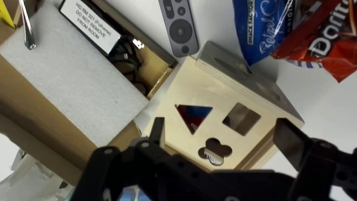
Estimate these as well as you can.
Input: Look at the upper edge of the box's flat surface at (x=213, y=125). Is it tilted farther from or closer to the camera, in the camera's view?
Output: Closer to the camera.
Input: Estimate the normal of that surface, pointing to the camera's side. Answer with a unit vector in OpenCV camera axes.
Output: (-0.23, 0.43, -0.87)
